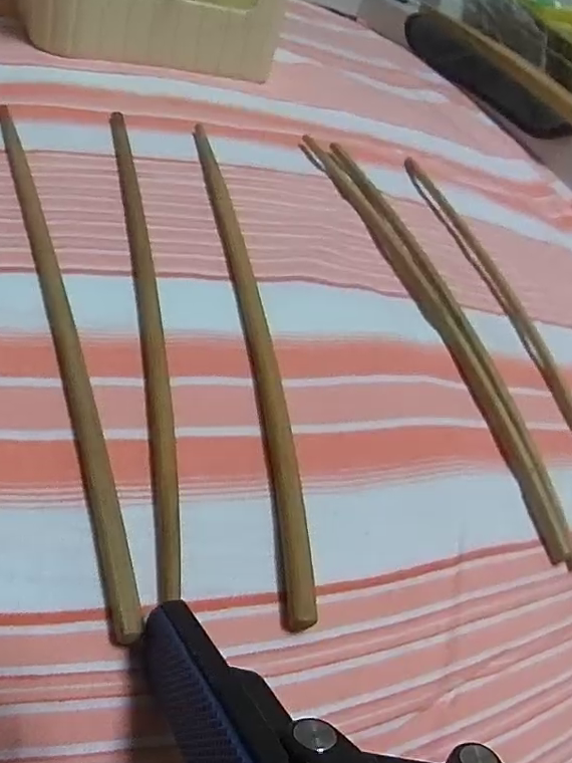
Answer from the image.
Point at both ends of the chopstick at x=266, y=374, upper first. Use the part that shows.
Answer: x=194, y=126 and x=301, y=631
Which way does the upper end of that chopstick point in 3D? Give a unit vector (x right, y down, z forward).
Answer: (-0.17, -0.74, 0.65)
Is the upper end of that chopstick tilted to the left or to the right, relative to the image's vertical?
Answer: to the left
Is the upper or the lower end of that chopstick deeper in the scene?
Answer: the upper end
